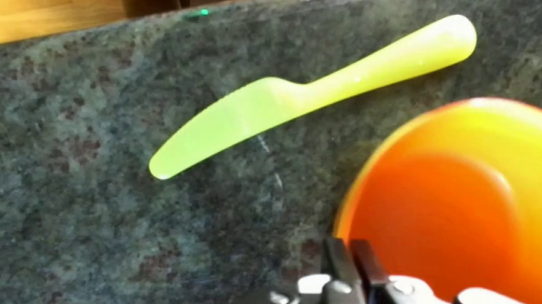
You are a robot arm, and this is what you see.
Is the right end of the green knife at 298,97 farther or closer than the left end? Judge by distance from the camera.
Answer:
Farther.
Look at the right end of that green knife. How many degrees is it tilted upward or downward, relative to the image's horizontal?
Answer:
20° up.
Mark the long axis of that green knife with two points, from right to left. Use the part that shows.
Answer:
475,31 and 143,155
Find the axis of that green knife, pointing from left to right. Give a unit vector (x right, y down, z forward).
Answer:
(0.92, -0.35, 0.19)
